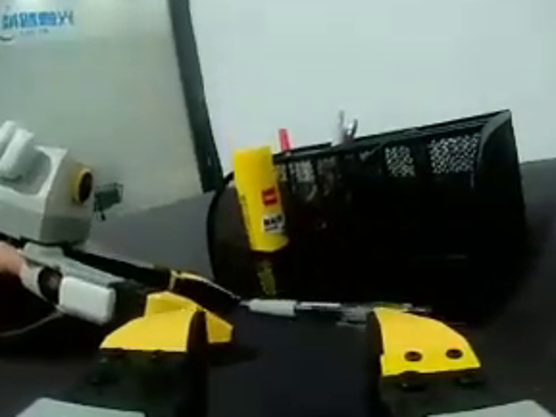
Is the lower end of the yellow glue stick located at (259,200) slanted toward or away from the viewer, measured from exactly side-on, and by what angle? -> away by 7 degrees
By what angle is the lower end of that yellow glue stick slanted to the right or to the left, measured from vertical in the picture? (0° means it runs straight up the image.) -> right by 11 degrees
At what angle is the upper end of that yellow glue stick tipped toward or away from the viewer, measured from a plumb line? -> away by 2 degrees
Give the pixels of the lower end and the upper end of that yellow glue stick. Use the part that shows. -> (270,251) and (249,148)
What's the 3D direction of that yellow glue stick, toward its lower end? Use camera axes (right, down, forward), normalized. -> (0.19, 0.97, 0.15)
